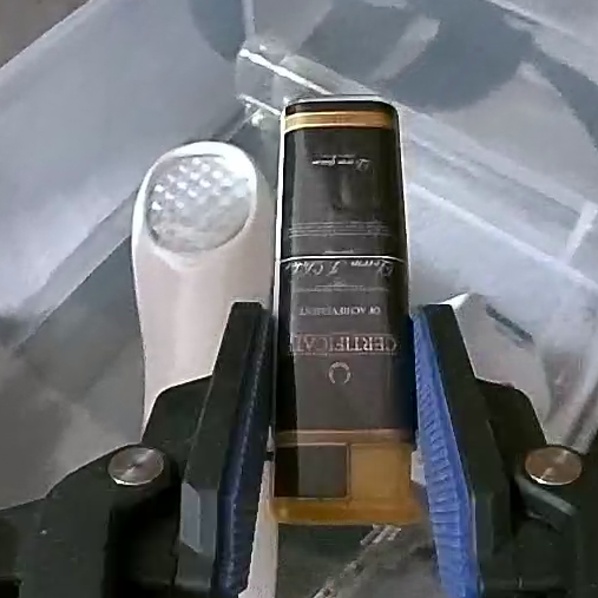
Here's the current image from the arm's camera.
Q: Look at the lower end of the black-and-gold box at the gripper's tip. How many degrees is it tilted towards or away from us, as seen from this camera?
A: towards us by 24°
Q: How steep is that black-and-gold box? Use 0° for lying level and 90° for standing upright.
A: 5°
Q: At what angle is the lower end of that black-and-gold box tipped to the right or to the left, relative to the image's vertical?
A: to the right by 2°
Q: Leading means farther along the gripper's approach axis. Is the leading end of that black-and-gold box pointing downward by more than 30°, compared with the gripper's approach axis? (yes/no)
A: no
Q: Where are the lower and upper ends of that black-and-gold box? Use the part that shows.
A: 351,528 and 334,98
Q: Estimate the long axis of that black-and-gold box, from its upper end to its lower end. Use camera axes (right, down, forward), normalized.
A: x=0.01, y=0.92, z=-0.40
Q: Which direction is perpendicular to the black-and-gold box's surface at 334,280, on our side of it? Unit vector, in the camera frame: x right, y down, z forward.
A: x=-0.08, y=-0.40, z=-0.91
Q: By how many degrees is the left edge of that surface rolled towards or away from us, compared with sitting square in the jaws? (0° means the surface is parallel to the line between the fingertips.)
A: away from us by 2°
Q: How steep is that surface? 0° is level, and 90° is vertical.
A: 5°
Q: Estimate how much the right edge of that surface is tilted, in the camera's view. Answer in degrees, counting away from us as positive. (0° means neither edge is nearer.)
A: -2
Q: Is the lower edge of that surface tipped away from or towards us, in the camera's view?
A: towards us
